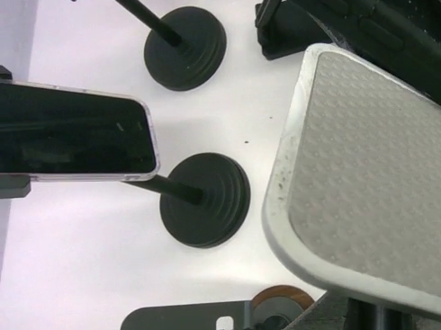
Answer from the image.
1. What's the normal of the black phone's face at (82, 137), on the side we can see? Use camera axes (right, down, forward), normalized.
[0.41, -0.41, -0.82]
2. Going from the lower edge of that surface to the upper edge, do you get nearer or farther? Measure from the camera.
Farther.
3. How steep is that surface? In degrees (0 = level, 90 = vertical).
60°.
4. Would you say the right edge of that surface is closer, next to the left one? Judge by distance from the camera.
No.
